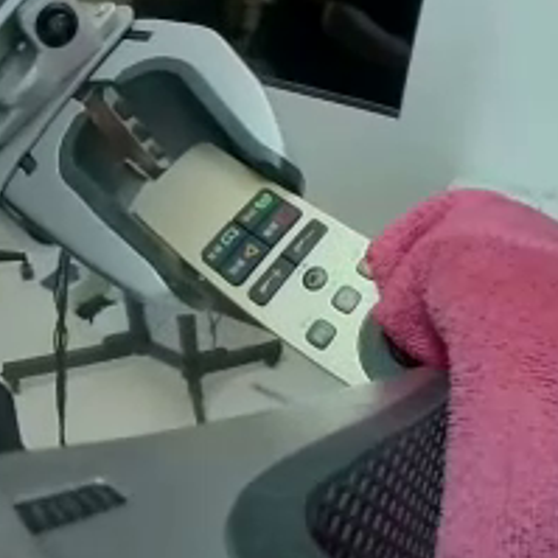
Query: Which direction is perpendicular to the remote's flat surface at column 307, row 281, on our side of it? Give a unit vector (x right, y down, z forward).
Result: [-0.34, -0.35, -0.87]
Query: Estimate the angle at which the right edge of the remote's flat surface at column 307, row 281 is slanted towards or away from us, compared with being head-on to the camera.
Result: towards us by 18°
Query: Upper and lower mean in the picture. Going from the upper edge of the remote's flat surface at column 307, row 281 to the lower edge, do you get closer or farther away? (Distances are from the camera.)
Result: closer
